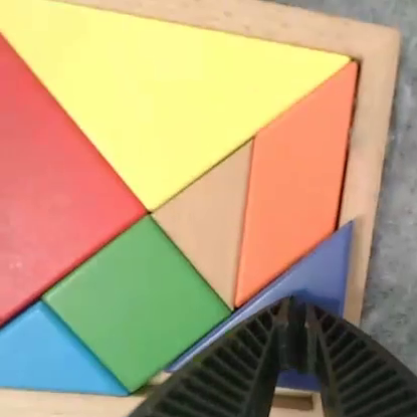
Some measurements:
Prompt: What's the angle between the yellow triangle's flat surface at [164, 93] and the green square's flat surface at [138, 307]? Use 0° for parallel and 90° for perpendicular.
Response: 3°

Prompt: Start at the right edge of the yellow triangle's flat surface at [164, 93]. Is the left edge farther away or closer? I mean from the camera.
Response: farther away

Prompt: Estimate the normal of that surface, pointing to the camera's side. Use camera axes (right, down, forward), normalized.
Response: [-0.12, 0.01, -0.99]

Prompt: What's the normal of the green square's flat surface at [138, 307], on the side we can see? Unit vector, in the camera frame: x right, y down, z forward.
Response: [-0.13, 0.05, -0.99]

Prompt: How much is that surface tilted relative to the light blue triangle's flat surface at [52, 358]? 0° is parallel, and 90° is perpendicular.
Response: 2°

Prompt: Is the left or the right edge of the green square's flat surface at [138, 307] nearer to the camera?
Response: right

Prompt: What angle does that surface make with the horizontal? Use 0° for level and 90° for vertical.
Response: 1°

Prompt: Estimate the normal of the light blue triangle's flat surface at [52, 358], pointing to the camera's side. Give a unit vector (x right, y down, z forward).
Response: [-0.16, 0.08, -0.98]

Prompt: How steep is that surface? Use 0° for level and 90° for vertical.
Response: 3°

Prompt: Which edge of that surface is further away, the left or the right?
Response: left

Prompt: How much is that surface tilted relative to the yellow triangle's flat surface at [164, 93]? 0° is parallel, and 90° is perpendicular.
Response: 5°

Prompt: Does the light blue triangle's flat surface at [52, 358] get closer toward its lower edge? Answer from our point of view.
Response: no

